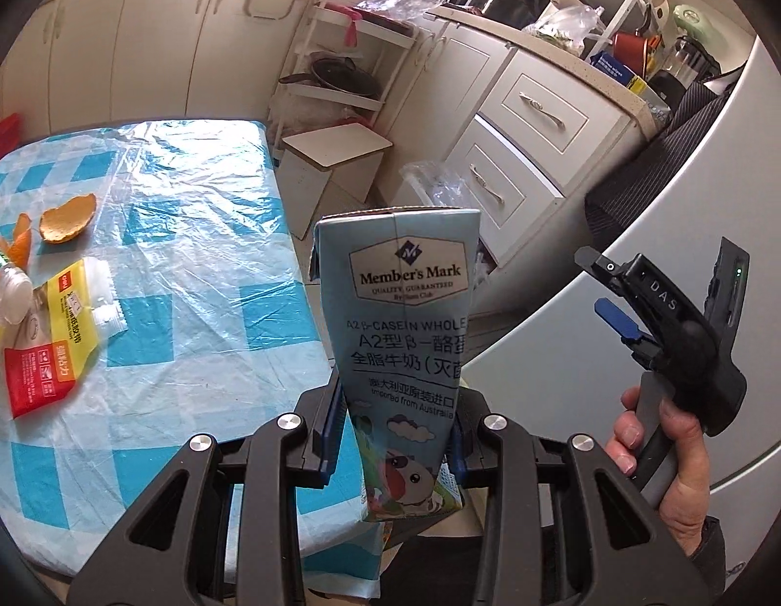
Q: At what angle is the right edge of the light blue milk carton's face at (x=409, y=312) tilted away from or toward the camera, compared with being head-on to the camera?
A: 4° toward the camera.
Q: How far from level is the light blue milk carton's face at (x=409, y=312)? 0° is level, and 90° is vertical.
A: 63°.
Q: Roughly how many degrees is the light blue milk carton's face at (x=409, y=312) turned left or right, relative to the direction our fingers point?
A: 8° left.
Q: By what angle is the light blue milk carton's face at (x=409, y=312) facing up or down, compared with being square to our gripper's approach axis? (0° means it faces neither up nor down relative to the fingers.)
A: 2° down.
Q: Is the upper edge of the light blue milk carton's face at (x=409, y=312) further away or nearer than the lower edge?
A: Nearer.
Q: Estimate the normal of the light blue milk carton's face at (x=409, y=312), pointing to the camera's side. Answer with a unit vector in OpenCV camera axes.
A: (-0.12, 0.33, -0.94)
